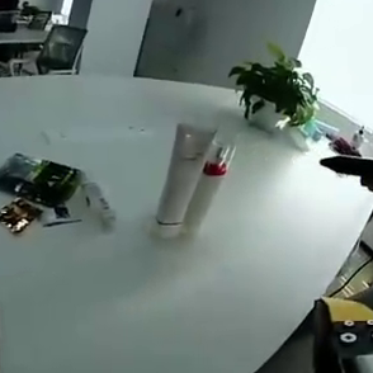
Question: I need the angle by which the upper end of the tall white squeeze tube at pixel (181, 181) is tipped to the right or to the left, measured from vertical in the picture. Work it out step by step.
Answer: Ends: upper (198, 125); lower (164, 237)
Result: Right by 17 degrees.

